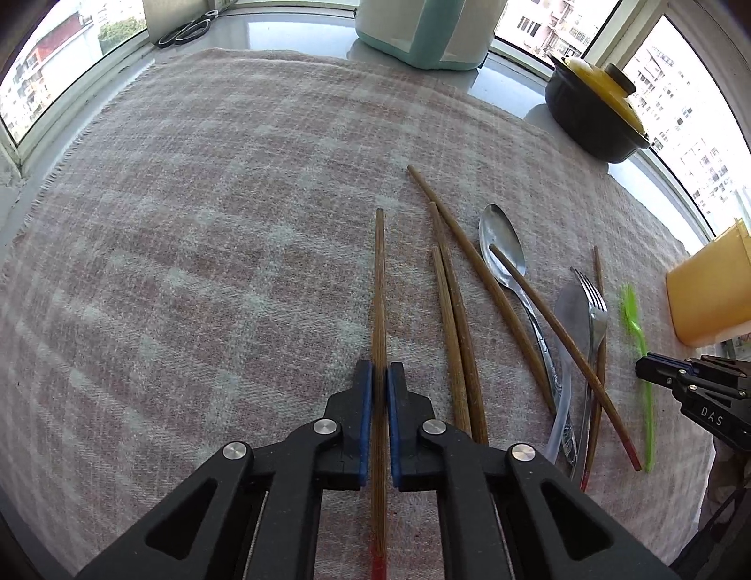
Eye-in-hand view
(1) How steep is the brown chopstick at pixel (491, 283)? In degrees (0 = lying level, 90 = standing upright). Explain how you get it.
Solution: Ends: lower (557, 411); upper (409, 165)
Axis, upper to lower (right, down, forward): (0.47, 0.85, -0.23)
Up: (0.18, -0.35, -0.92)
Result: 0 deg.
